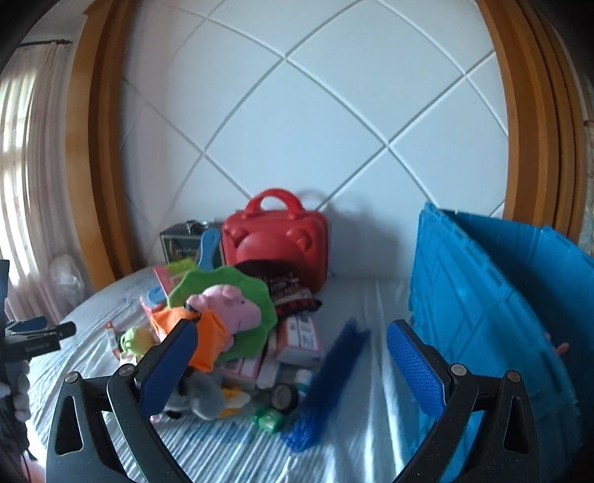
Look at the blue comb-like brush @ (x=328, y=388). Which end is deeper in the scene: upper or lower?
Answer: upper
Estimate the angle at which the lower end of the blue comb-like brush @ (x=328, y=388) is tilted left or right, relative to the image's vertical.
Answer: 27 degrees left
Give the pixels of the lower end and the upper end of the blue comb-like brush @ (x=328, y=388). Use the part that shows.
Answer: (x=293, y=451) and (x=357, y=322)
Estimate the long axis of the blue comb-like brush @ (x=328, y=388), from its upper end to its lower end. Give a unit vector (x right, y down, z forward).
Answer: [-0.44, 0.35, -0.83]
